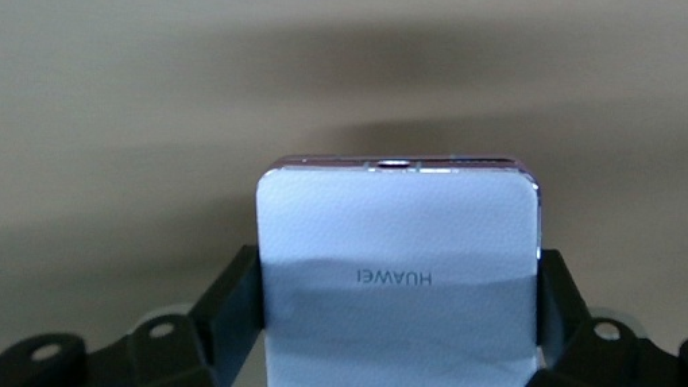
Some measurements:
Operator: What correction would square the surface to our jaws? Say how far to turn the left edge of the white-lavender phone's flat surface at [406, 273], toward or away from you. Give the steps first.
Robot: Normal (right, down, forward): [-0.22, 0.25, -0.94]
Line between the fingertips: [0.99, 0.00, -0.17]
Result: turn it 3° toward me
